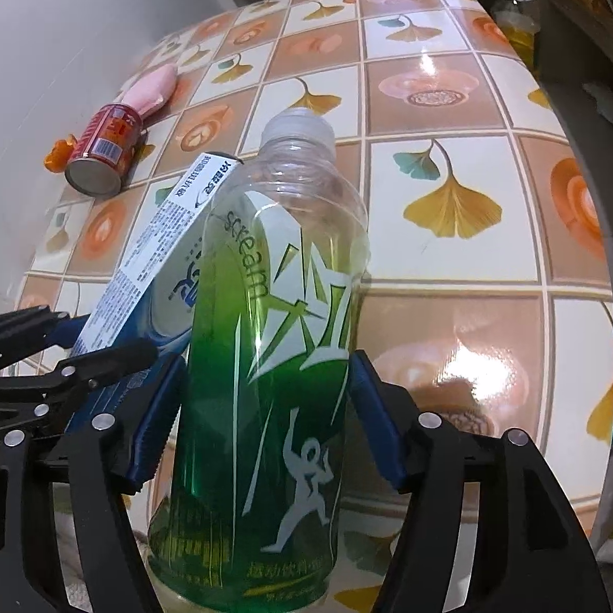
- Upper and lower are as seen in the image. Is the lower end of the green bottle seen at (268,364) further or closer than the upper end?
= Closer.
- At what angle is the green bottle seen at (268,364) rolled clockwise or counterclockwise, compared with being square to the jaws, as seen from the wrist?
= CW by 11°.
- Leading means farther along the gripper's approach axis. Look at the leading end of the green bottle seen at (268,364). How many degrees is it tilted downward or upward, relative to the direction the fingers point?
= Up by 53°.
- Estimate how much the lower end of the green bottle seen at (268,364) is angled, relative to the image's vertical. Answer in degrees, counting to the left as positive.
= 9
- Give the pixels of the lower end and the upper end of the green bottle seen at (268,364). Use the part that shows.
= (227,611) and (305,108)
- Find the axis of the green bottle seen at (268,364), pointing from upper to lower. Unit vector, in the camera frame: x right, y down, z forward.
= x=-0.11, y=0.94, z=-0.31
